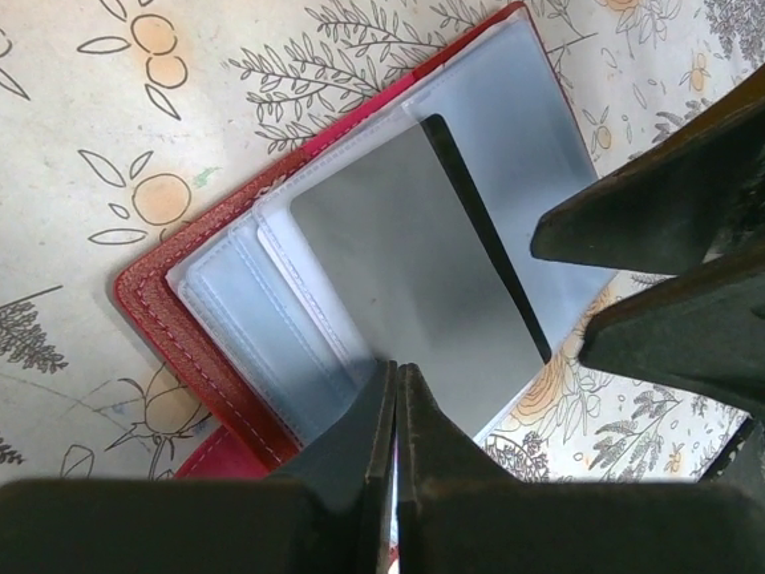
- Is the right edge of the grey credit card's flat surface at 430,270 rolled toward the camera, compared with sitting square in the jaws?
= No
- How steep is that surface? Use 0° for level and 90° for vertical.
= 1°
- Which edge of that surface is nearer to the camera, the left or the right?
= The left edge
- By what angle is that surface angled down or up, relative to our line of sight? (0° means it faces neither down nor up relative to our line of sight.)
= 4° up
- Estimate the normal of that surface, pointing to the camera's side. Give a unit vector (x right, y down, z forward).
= [0.54, -0.03, -0.84]
